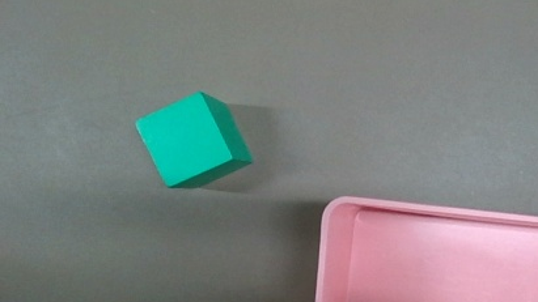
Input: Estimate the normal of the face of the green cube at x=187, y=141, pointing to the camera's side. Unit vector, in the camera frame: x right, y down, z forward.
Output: [-0.24, -0.07, -0.97]
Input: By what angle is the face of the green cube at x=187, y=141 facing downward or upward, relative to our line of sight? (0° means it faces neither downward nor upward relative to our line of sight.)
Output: 5° up.
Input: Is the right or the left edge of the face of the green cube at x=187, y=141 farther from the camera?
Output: Left.
